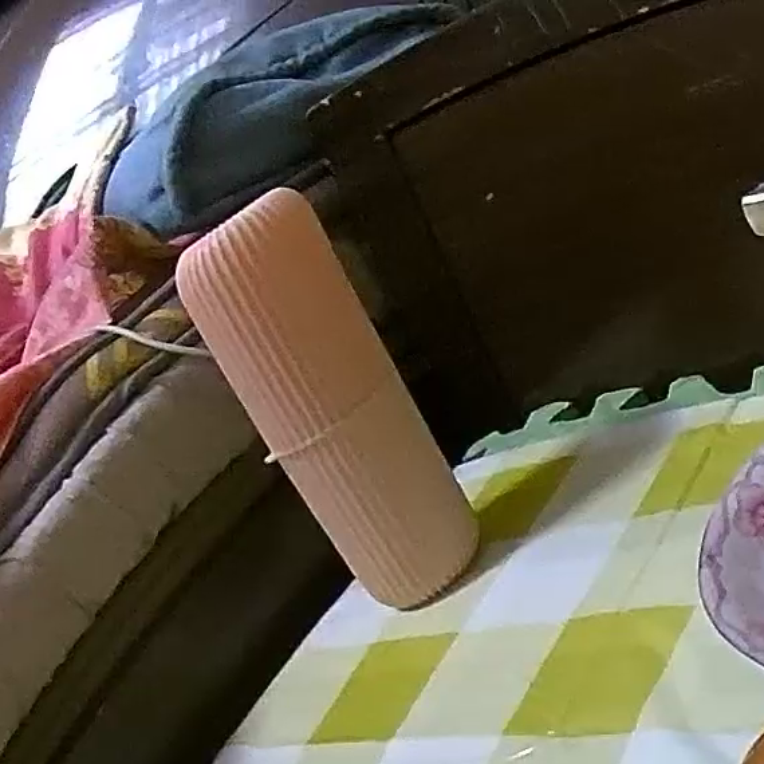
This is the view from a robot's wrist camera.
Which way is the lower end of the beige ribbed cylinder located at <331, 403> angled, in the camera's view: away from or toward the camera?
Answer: away from the camera
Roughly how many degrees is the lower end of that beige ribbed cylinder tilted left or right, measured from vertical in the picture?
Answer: right by 29°
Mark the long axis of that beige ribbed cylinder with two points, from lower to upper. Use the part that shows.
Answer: <443, 590> and <232, 215>
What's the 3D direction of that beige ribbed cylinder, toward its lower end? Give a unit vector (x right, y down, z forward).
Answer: [0.49, 0.84, 0.24]
